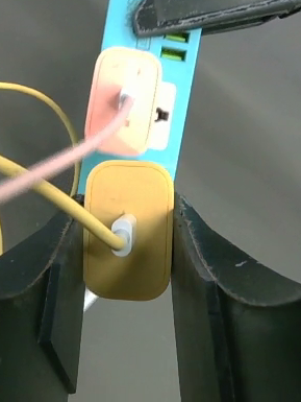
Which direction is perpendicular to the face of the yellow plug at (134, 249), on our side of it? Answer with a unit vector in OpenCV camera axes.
x=0.03, y=0.09, z=-1.00
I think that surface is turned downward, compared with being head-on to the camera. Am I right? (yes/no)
yes
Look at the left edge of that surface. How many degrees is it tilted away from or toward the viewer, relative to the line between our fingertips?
away by 1°
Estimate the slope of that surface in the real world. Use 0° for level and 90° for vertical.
34°
